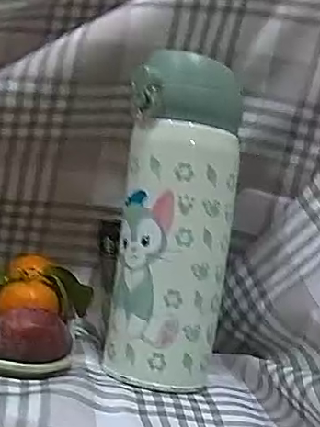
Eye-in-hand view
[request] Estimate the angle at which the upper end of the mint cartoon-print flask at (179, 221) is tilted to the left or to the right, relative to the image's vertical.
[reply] right by 7°
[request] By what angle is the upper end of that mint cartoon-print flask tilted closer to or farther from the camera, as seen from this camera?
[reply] farther by 1°
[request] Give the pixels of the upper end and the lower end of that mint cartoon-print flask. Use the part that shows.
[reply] (196, 52) and (153, 390)
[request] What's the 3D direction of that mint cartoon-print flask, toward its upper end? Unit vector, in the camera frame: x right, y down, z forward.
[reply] x=0.15, y=-0.99, z=0.02
